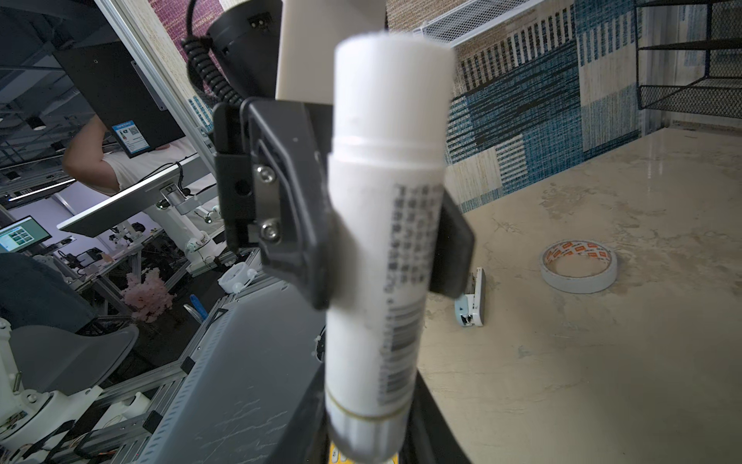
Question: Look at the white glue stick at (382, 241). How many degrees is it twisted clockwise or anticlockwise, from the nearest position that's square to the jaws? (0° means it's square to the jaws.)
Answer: 5 deg clockwise

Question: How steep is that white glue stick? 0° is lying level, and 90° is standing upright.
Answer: 59 deg

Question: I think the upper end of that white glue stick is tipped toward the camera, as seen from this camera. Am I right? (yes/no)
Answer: Yes

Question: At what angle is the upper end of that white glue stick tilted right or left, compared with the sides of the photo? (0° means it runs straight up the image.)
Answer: 5 deg right

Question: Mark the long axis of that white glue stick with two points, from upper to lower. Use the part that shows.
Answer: (401, 34) and (360, 462)

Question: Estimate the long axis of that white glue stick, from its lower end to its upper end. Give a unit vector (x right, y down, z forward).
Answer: [0.09, -0.96, -0.26]

